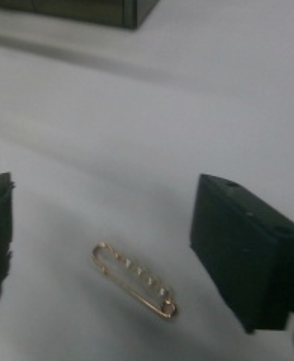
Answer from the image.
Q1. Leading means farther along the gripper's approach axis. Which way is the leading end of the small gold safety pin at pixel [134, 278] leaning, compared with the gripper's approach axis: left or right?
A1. left

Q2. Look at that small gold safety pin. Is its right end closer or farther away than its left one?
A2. closer

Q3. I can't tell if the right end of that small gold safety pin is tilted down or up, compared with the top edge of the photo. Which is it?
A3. down

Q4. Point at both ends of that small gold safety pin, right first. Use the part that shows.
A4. [177, 312] and [94, 248]

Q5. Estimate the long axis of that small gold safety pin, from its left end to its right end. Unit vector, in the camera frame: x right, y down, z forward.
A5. (0.82, 0.48, -0.32)

